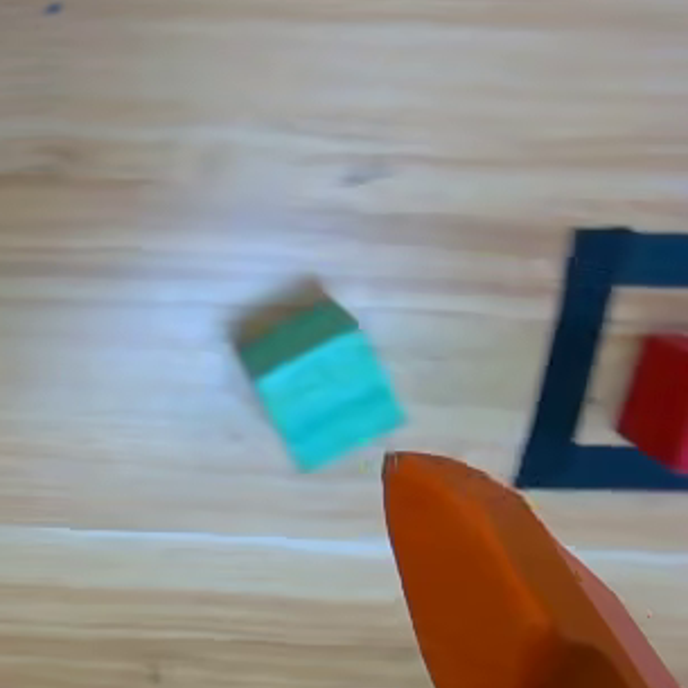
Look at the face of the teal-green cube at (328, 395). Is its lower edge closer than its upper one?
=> no
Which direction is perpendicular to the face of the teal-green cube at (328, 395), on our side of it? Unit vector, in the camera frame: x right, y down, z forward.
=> [0.24, 0.24, -0.94]
